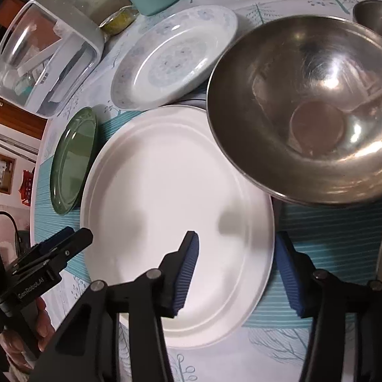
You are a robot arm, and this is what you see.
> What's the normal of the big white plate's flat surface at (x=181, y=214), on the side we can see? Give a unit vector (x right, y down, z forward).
(-0.51, -0.16, -0.85)
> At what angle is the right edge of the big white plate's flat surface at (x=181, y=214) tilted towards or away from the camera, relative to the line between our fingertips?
towards by 18°
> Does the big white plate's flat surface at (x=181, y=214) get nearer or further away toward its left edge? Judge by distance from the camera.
further away
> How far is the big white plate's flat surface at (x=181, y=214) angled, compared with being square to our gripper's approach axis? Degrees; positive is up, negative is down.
26
